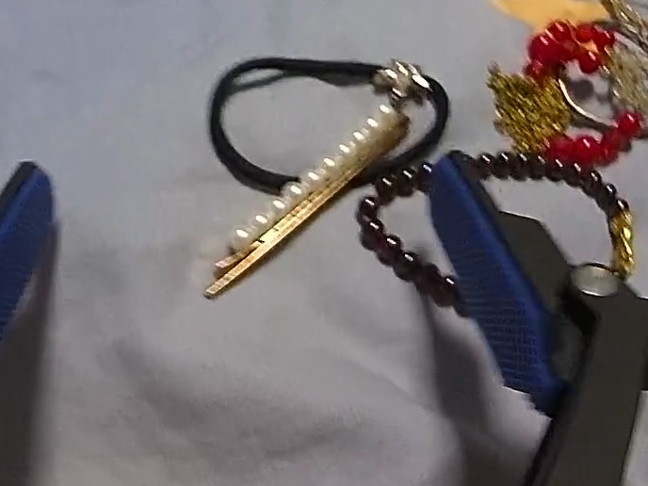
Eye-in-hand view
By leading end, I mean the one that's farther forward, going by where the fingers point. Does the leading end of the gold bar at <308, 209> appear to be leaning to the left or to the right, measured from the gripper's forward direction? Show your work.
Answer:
Ends: right <408, 119>; left <203, 293>
Axis, left to right (right, down, forward): [0.70, -0.64, 0.32]
Fingers: [-0.13, -0.61, 0.78]
Result: to the right
